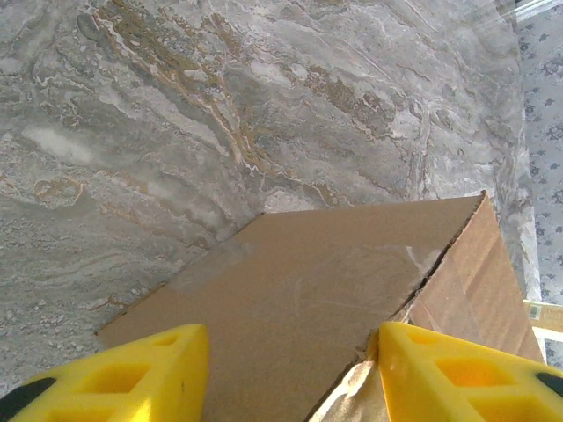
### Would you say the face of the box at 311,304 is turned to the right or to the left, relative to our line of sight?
left

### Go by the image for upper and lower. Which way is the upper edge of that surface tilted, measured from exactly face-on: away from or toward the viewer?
away

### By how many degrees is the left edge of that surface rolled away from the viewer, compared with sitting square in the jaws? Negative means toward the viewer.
25

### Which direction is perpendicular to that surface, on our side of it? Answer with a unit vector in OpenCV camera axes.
[-0.43, -0.87, -0.25]

